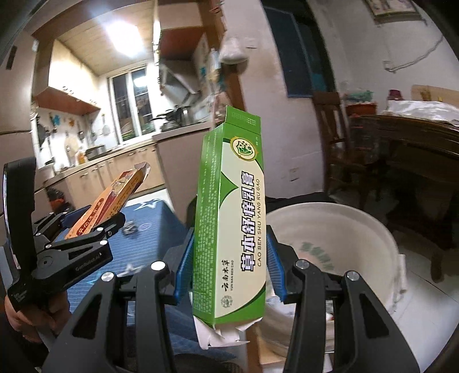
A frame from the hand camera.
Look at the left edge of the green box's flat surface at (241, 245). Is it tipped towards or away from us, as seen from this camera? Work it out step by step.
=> Normal (right, down, forward): x=0.41, y=-0.41, z=-0.81
Result: towards
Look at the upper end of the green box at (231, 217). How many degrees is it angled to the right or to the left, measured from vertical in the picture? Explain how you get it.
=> Ends: upper (235, 106); lower (228, 327)
Result: right by 2°
